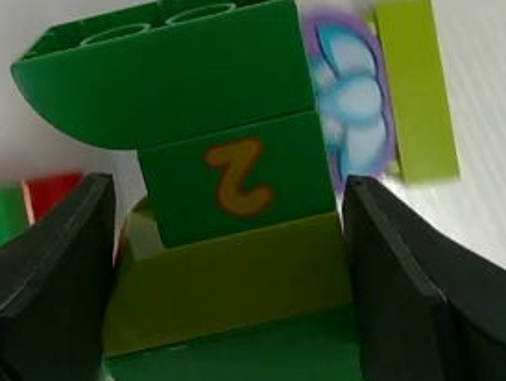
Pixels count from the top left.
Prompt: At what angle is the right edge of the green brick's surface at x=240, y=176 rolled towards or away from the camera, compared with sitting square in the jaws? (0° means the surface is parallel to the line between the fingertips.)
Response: 2 degrees away

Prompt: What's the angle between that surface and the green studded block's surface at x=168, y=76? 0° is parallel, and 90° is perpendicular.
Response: 2 degrees

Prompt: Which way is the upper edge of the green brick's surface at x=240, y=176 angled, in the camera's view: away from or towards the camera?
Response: towards

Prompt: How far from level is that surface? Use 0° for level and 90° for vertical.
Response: 20 degrees

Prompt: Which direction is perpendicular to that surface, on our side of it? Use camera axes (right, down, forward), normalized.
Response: [0.06, 0.43, -0.90]

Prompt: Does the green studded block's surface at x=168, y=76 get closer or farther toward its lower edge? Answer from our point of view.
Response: farther

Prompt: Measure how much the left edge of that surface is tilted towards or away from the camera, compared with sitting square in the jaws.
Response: 3 degrees towards

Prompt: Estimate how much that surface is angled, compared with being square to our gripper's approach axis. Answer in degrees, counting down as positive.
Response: -33

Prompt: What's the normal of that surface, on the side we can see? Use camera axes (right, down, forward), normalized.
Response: [0.07, 0.41, -0.91]

